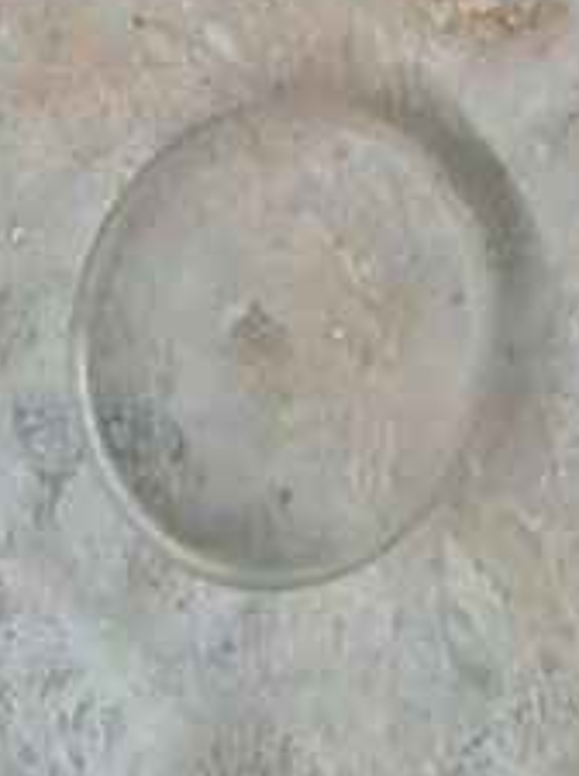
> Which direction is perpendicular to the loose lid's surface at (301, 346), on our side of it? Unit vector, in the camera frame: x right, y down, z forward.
x=0.03, y=-0.04, z=-1.00
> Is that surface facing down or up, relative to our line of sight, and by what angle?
up by 3 deg
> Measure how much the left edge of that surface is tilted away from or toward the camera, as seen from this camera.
toward by 2 deg
